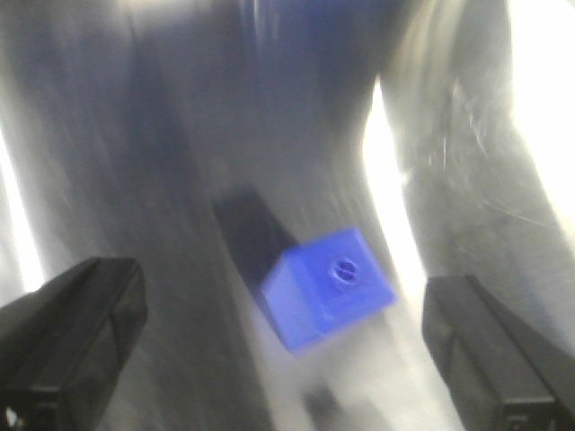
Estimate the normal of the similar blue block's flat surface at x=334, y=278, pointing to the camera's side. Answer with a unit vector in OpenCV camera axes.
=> [0.16, -0.47, -0.87]
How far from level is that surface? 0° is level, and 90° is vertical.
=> 2°
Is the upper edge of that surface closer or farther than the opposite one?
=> Farther
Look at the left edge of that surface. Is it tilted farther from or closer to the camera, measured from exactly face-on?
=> Closer
